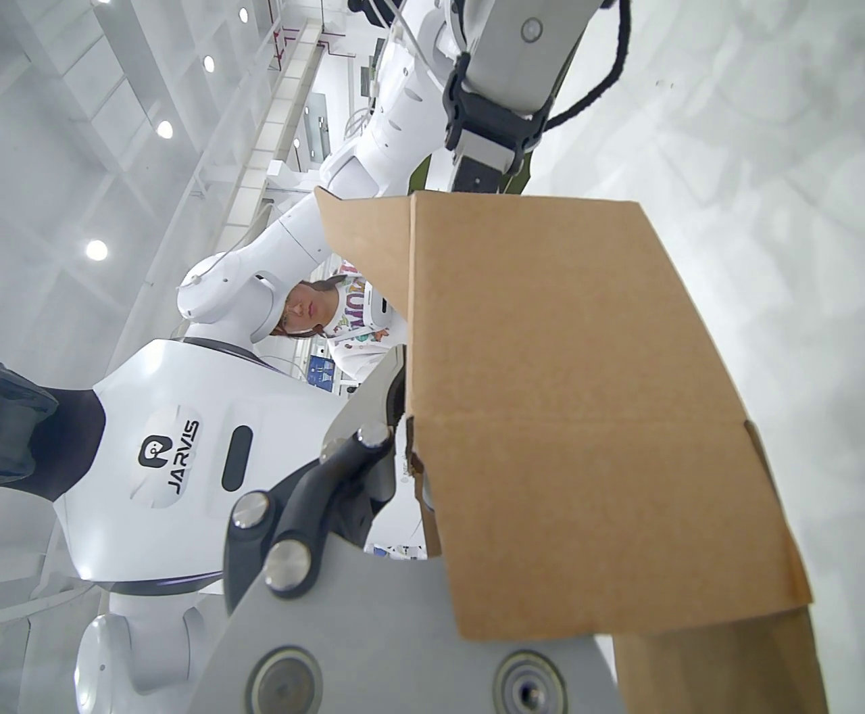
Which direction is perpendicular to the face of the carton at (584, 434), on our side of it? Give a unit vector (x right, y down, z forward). [0.04, -0.48, -0.88]
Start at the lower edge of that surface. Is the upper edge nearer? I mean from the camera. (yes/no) No.
